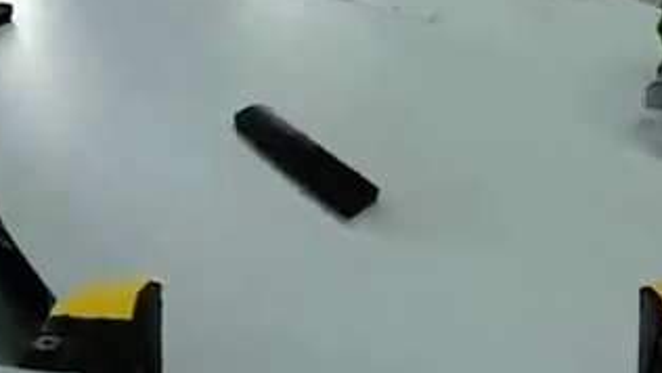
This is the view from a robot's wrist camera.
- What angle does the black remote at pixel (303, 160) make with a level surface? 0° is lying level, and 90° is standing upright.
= 0 degrees
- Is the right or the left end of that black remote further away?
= left
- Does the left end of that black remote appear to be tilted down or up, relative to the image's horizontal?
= up
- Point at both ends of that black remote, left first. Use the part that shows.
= (240, 108) and (369, 209)
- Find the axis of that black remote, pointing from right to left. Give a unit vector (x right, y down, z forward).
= [-0.69, -0.53, 0.49]
